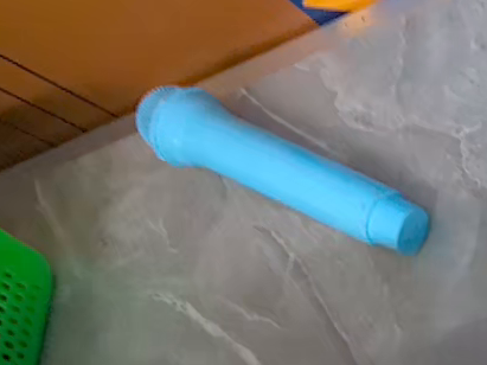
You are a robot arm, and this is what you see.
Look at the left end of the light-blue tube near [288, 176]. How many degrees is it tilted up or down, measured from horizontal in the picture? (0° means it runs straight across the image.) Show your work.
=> Ends: left [139, 103]; right [424, 241]
Result: 26 degrees up
